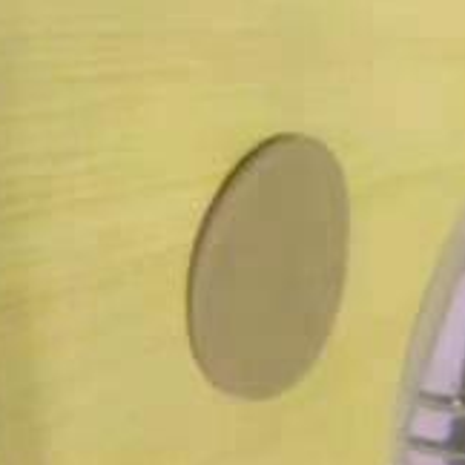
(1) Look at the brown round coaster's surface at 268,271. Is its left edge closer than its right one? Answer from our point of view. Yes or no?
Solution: yes
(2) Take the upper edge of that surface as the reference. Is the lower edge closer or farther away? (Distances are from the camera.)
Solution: farther away
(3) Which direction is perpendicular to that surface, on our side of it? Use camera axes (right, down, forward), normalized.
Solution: x=0.77, y=0.24, z=-0.59
